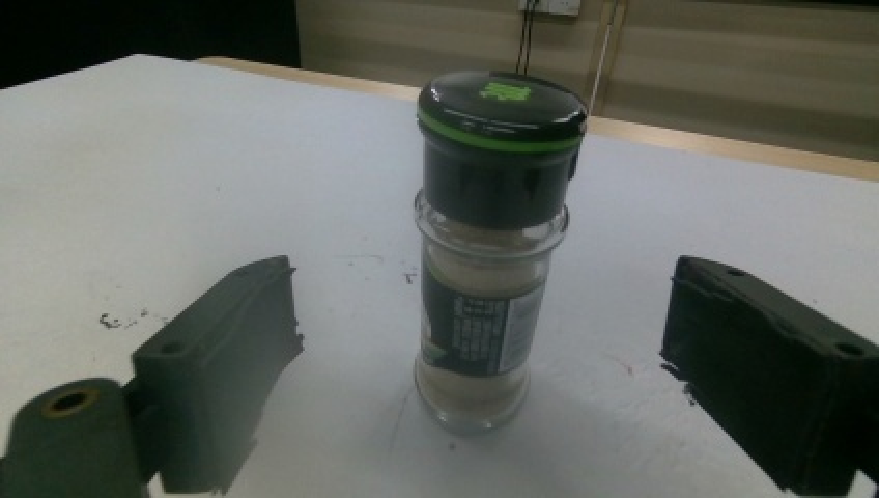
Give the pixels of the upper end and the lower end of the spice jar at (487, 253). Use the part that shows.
(507, 73) and (467, 432)
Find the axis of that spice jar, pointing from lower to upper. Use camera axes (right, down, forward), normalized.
[0.03, -0.83, -0.55]
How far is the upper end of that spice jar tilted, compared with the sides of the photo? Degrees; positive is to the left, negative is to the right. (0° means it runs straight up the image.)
-6
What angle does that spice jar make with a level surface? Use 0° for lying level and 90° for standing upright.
87°
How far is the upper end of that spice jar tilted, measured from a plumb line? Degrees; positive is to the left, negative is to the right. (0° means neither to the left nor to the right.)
0
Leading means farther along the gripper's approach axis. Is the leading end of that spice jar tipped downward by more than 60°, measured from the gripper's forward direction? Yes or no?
yes
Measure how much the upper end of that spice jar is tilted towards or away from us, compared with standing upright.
away from us by 3°
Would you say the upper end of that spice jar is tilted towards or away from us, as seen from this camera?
towards us
